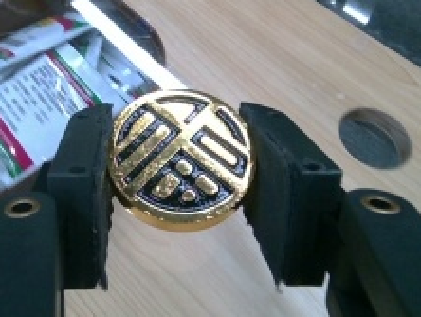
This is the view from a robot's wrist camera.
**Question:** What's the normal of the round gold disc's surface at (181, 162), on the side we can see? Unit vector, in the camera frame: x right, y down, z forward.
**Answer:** [0.07, -0.41, -0.91]

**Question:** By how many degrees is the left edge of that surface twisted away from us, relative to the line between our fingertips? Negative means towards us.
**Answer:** 5

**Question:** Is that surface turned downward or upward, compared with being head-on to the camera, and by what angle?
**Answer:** 24 degrees upward.

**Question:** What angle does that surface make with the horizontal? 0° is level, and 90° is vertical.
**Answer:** 7 degrees.

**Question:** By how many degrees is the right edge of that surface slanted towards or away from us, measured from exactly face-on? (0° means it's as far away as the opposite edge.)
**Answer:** 1 degree away from us.

